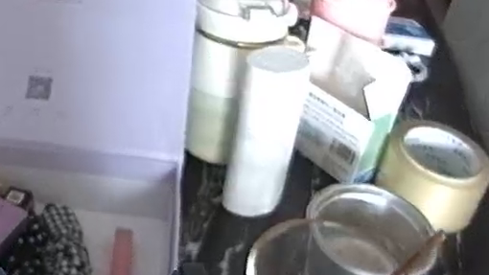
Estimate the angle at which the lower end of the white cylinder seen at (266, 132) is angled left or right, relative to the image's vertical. 13° left
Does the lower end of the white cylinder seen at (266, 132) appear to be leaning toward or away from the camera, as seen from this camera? away from the camera
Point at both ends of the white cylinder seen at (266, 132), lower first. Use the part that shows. (245, 217) and (285, 46)
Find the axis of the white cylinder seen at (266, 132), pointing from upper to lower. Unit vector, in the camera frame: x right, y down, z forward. [-0.18, 0.83, 0.54]
